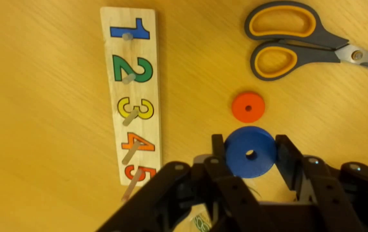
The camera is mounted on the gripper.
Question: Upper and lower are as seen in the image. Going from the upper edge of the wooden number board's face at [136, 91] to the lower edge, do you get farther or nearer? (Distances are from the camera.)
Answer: Farther.

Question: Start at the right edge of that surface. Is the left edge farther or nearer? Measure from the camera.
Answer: Farther.

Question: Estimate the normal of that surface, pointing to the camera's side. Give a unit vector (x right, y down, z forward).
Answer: (-0.10, 0.40, -0.91)

